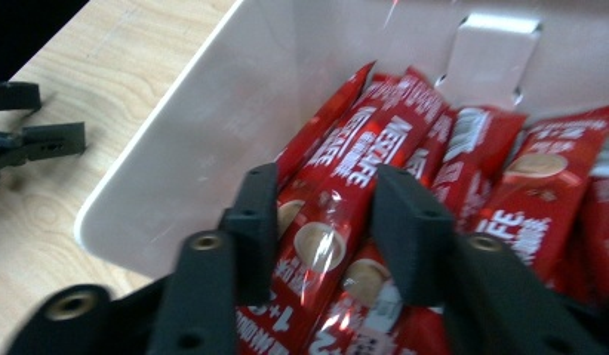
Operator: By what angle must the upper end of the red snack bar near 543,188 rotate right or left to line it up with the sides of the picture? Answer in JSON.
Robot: {"turn": "left", "degrees": 24}
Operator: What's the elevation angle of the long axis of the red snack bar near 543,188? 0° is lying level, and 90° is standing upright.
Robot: 5°
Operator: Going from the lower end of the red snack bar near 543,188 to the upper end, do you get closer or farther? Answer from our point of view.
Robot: farther
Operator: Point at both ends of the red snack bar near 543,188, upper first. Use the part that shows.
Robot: 581,103 and 509,266
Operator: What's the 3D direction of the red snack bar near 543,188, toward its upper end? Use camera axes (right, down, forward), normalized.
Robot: x=0.58, y=-0.74, z=0.35
